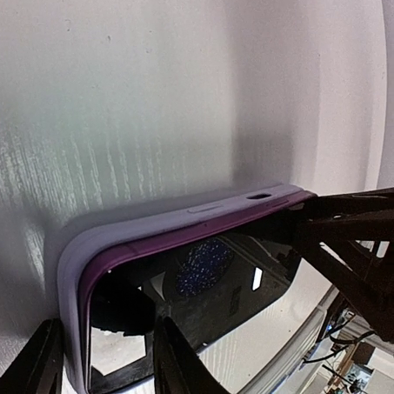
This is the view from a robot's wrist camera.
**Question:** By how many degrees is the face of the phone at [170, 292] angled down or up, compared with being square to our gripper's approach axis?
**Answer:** up by 6 degrees

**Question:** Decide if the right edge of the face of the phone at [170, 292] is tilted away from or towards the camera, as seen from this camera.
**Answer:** away

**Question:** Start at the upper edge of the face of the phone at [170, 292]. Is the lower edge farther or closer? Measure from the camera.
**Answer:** farther

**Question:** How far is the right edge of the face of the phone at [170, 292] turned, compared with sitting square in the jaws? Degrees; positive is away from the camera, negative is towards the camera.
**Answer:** 28

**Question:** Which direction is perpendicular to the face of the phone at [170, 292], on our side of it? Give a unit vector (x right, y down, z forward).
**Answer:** (0.69, 0.33, -0.65)

